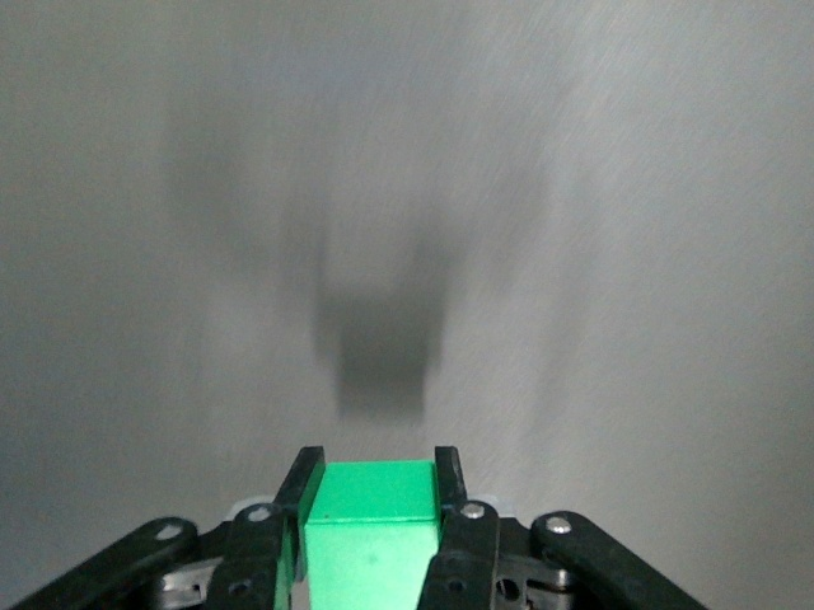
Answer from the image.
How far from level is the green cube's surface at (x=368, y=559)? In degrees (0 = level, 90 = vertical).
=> 6°.
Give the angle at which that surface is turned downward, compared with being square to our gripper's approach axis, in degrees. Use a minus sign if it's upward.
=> 2
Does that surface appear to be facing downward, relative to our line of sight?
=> Yes.
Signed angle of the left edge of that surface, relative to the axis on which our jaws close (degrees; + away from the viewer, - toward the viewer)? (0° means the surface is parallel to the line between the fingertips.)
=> 0
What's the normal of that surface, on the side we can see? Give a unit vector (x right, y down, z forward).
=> x=-0.01, y=0.11, z=-0.99
